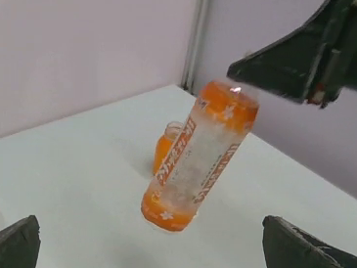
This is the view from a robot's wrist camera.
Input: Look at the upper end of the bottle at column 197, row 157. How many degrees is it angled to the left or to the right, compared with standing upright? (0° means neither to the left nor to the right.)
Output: to the right by 16°
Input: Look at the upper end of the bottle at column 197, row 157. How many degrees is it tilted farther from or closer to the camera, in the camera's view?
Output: closer to the camera by 27°
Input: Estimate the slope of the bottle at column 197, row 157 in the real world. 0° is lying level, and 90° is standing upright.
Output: 71°
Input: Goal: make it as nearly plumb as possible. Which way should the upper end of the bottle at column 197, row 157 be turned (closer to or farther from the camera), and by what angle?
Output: turn it closer to the camera by 10°
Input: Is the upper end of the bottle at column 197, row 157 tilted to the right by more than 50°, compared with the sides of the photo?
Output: no
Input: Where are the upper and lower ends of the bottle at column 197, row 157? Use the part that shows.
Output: column 240, row 87 and column 155, row 224
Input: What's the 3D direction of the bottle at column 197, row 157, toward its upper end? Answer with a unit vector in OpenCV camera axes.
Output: (0.45, -0.80, -0.40)
